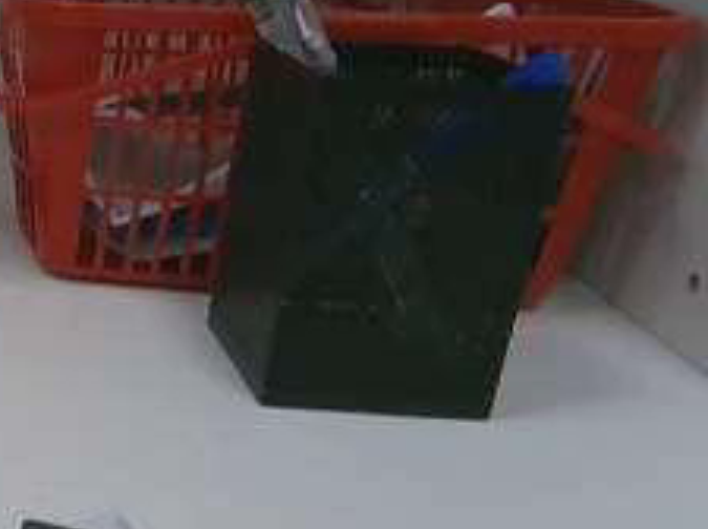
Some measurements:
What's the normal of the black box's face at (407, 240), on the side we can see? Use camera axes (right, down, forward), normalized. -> (0.29, 0.35, -0.89)
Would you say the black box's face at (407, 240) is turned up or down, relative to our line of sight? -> down
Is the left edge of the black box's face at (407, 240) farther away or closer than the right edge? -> closer
